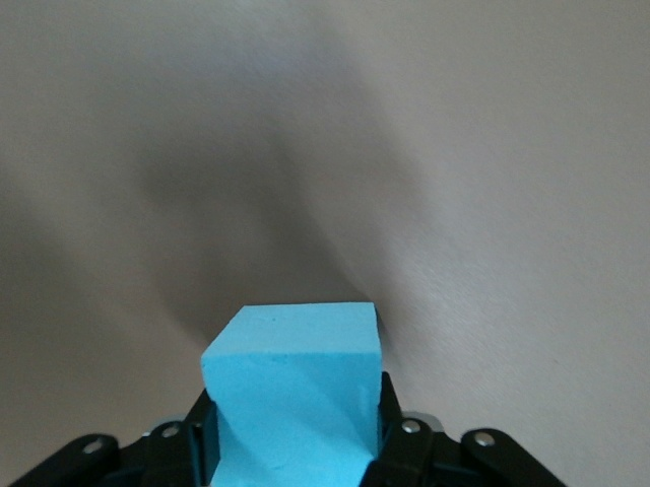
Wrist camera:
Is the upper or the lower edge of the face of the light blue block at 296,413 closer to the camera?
The upper edge
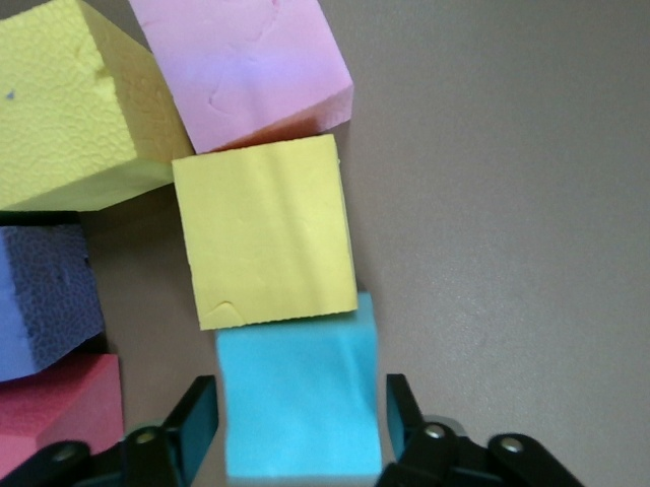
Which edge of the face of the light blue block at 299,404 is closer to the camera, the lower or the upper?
The upper edge
